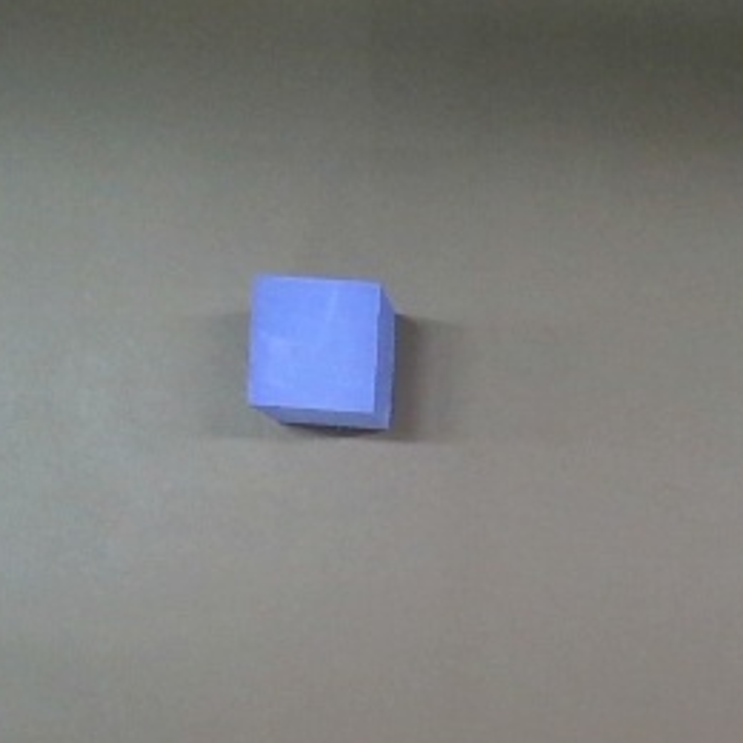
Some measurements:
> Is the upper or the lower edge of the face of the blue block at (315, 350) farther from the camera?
The upper edge.
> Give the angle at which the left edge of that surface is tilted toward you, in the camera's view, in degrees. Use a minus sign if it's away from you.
-10
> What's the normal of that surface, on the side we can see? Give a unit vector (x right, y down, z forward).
x=-0.12, y=-0.17, z=-0.98
